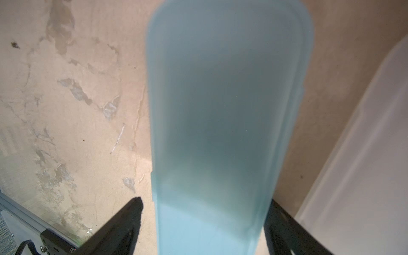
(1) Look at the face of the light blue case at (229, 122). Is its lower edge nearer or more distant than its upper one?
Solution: more distant
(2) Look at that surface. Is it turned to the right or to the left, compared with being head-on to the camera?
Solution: left
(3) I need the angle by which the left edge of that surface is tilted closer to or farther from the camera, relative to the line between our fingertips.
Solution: 19 degrees farther
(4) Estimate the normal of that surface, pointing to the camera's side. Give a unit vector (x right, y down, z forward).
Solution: [-0.32, 0.32, -0.89]
